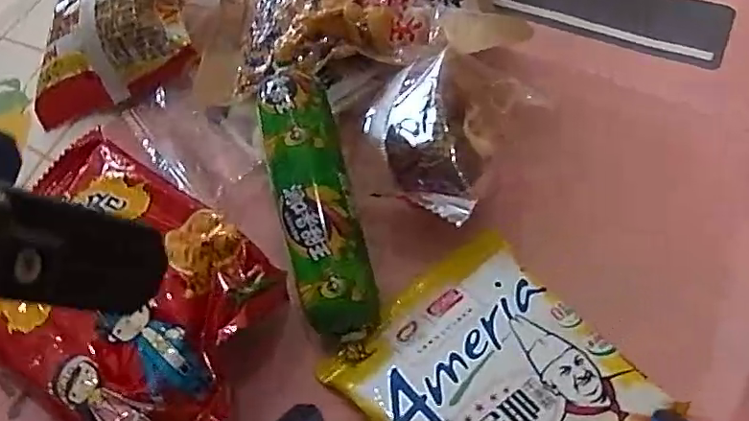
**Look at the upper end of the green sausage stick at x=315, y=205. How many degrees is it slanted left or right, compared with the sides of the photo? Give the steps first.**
Ends: upper x=286, y=68; lower x=348, y=342
Result: Left by 13 degrees.

